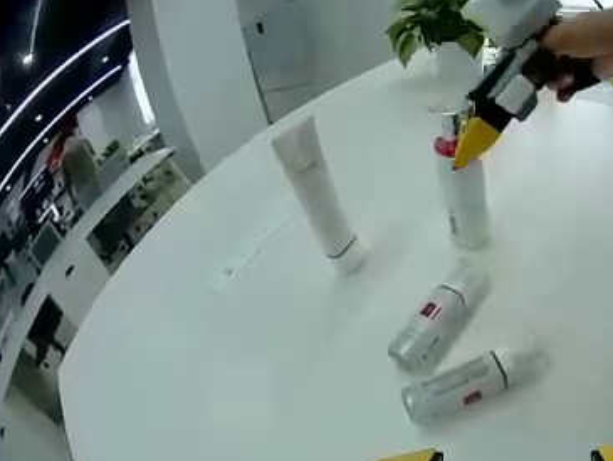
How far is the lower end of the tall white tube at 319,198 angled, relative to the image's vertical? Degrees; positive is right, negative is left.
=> 24
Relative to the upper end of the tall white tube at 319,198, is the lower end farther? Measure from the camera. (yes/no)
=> Yes.
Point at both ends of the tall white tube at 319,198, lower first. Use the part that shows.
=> 353,269 and 289,126
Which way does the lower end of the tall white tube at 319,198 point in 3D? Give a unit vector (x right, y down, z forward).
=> (0.44, 0.77, 0.46)
